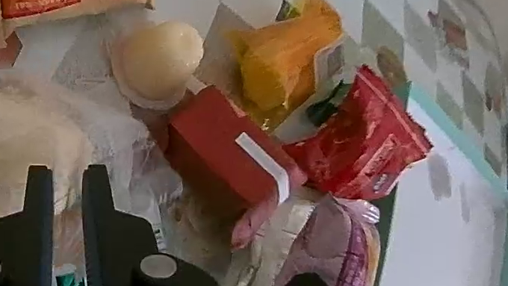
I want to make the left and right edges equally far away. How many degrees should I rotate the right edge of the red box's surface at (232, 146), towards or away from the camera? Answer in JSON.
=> {"turn": "towards", "degrees": 28}
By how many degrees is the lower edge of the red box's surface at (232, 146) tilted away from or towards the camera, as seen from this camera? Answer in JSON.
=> {"direction": "towards", "degrees": 29}
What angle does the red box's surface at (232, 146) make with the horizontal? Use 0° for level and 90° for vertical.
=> 17 deg.
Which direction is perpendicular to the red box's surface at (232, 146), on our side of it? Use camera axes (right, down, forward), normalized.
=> (0.46, -0.44, -0.77)
